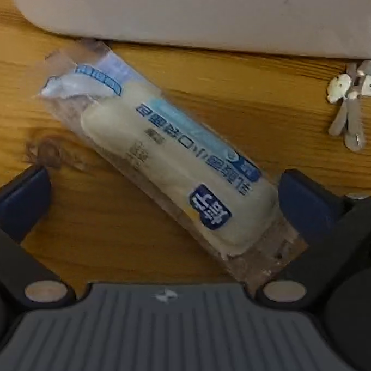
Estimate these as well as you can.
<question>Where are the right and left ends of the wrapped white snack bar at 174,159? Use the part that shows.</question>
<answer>290,261 and 62,51</answer>
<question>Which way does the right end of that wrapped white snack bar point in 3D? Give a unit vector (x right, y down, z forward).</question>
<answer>(0.72, 0.68, -0.13)</answer>
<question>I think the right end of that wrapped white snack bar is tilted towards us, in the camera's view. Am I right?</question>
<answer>Yes.</answer>
